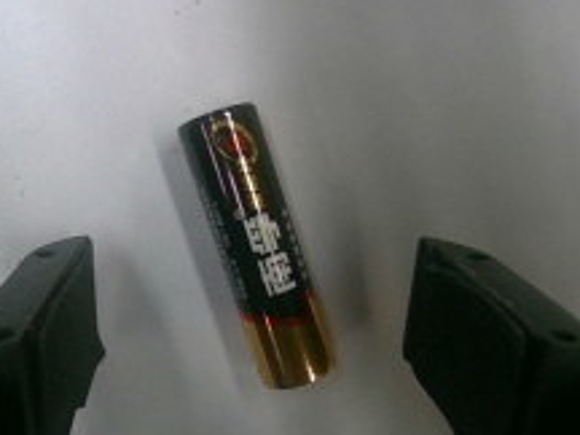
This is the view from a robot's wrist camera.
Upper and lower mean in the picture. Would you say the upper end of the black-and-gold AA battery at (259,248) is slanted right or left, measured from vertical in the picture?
left
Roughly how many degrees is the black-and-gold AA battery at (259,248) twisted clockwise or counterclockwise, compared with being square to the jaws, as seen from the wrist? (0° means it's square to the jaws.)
21 degrees counterclockwise
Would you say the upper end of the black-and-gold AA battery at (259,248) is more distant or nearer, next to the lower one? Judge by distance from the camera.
nearer
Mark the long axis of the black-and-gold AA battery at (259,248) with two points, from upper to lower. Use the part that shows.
(211,113) and (307,383)
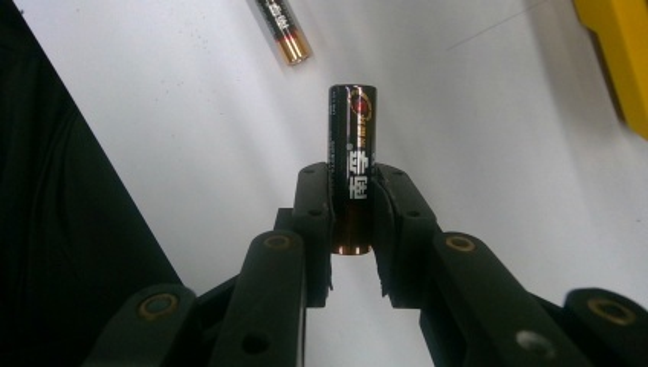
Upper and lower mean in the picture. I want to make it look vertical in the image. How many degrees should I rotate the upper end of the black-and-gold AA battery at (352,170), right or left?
turn it 2 degrees right
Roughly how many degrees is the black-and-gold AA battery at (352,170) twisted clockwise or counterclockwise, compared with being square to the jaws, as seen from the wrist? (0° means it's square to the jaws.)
3 degrees counterclockwise
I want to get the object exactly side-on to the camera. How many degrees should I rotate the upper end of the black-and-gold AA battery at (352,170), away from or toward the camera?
turn it 5 degrees away from the camera
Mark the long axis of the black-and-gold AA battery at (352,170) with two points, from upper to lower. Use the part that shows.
(349,84) and (355,254)
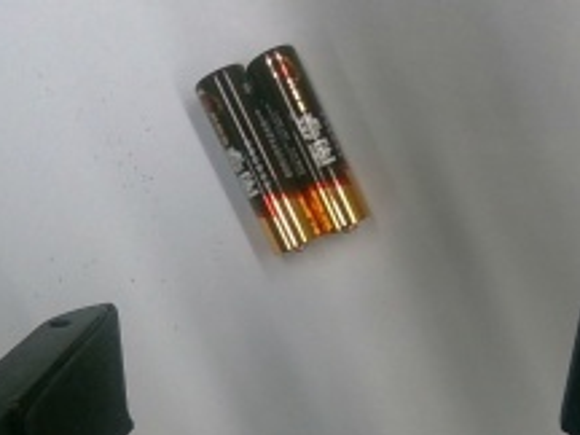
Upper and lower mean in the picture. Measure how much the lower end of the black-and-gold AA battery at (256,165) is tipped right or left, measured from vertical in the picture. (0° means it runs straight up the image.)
27 degrees right
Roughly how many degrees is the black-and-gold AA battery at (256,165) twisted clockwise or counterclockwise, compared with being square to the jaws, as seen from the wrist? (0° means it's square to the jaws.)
28 degrees counterclockwise
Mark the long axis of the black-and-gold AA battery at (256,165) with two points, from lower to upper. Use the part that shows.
(299,248) and (210,75)
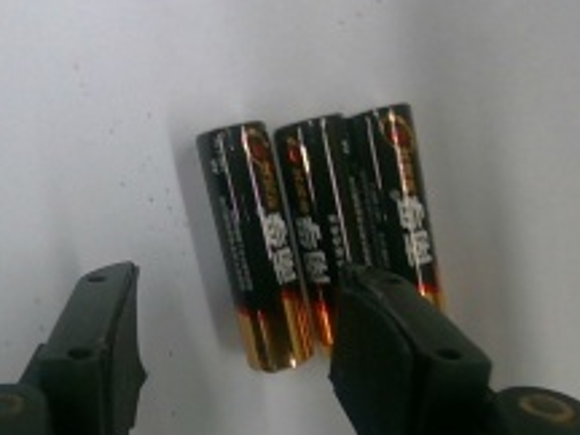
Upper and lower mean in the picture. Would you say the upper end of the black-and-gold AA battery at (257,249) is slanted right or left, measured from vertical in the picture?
left
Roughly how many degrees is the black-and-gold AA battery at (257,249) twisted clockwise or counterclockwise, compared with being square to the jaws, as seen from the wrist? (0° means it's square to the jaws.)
14 degrees counterclockwise
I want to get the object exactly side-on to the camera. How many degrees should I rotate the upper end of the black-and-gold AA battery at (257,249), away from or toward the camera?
turn it 4 degrees away from the camera
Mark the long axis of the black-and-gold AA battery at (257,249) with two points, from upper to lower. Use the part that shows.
(229,127) and (285,368)
